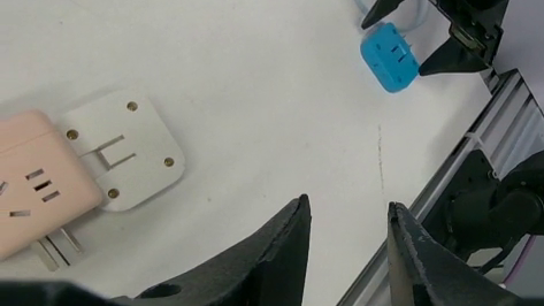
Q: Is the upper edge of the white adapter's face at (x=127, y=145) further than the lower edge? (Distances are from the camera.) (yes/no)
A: yes
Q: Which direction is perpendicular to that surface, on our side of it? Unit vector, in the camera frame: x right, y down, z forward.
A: [0.38, -0.15, -0.91]
